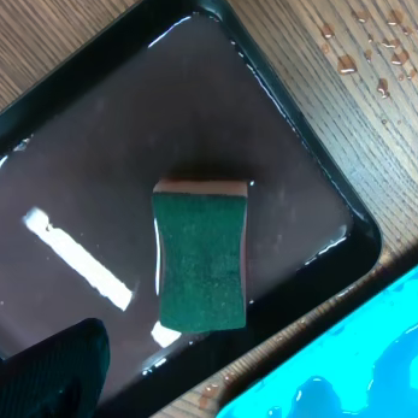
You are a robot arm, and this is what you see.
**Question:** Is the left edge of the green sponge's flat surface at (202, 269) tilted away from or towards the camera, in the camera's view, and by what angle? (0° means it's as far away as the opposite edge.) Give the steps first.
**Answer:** Normal (right, down, forward): [-0.09, 0.31, -0.95]
Result: away from the camera by 6 degrees

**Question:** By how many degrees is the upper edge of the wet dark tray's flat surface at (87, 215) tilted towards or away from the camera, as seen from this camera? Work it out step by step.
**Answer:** Normal (right, down, forward): [-0.11, 0.30, -0.95]
Result: towards the camera by 19 degrees

